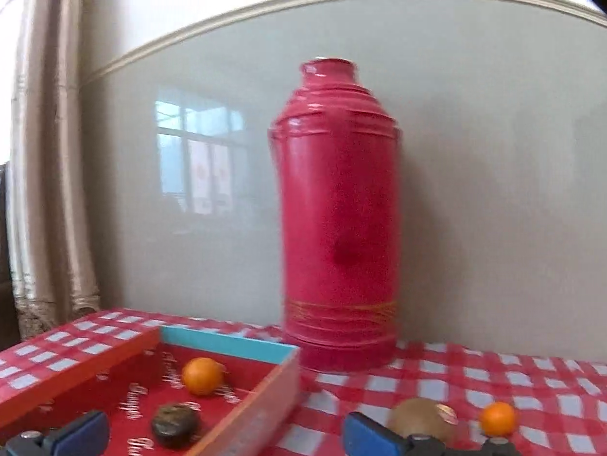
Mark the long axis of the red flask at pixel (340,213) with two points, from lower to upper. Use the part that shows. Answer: (342,371) and (321,58)
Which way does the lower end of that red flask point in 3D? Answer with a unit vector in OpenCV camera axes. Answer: [0.06, 1.00, 0.08]
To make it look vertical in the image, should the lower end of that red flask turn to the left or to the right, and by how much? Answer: turn it to the left by 4 degrees
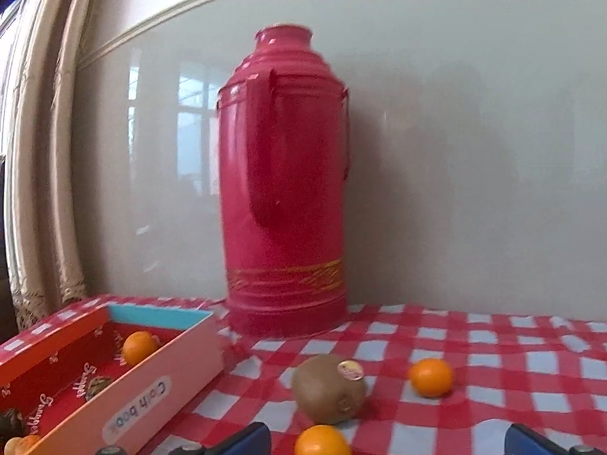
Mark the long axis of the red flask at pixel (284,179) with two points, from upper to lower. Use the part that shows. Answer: (288,25) and (293,337)
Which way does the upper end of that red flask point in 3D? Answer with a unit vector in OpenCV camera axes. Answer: [-0.05, -0.99, -0.16]
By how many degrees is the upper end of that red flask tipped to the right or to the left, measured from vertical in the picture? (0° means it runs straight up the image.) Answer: to the left by 1 degree
